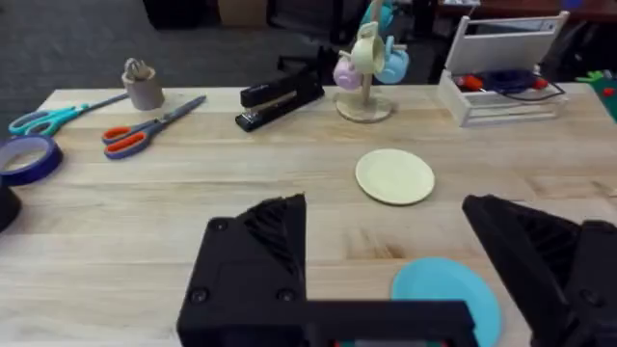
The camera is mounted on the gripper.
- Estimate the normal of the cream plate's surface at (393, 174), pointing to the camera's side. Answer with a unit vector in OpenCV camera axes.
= [-0.04, -0.69, -0.72]
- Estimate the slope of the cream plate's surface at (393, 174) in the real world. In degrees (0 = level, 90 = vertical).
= 2 degrees
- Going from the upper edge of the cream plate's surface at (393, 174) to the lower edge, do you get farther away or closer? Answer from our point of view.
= closer
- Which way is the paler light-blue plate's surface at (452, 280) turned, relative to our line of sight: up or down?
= up
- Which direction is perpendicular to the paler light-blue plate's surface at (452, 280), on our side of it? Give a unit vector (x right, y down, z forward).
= [-0.03, -0.69, -0.72]
